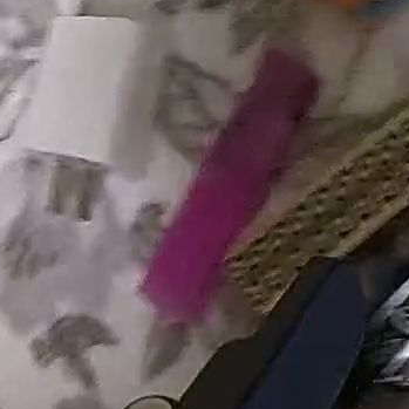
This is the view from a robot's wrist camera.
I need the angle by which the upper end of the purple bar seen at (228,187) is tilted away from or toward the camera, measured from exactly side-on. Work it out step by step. Ends: upper (303,60); lower (162,319)
Axis, lower to upper (right, down, forward): (0.50, -0.86, -0.09)
Result: 3 degrees toward
